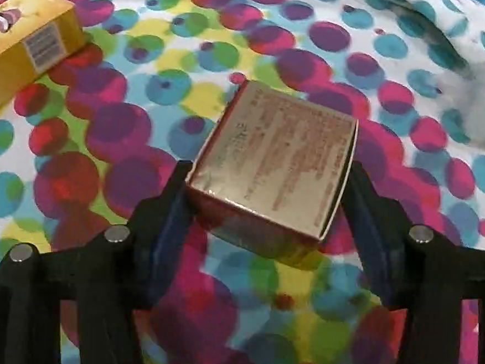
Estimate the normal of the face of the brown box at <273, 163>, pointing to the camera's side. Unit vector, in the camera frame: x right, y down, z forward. x=0.01, y=-0.37, z=-0.93
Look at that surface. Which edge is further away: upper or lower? The upper edge
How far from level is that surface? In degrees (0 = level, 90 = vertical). 3 deg
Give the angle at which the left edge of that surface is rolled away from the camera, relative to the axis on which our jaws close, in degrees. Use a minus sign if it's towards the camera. -4
